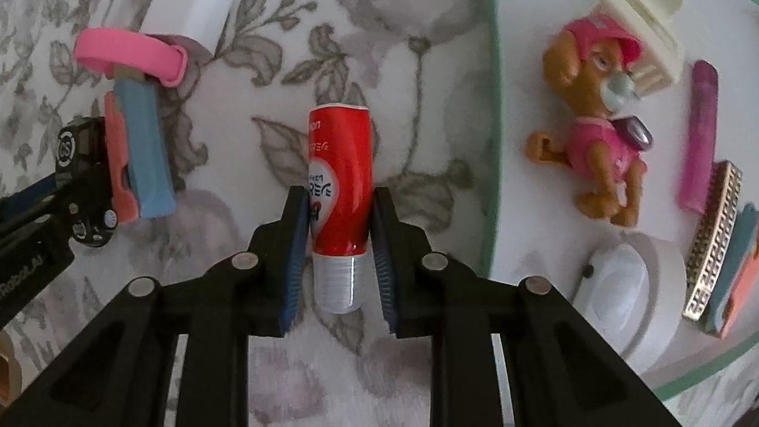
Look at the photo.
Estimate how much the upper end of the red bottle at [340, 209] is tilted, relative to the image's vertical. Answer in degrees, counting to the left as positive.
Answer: 0
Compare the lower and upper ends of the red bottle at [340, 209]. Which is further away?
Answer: lower
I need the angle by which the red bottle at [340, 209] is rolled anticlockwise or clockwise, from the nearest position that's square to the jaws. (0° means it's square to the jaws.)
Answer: 0 degrees
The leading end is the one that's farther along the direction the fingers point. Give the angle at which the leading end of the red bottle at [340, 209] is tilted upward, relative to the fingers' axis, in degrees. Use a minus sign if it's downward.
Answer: 73
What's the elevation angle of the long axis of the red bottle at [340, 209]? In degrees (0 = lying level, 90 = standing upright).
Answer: 12 degrees
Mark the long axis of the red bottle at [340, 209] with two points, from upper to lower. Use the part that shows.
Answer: [340, 104] and [340, 313]
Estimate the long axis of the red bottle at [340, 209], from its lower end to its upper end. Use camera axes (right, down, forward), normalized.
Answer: [0.01, -0.96, -0.26]
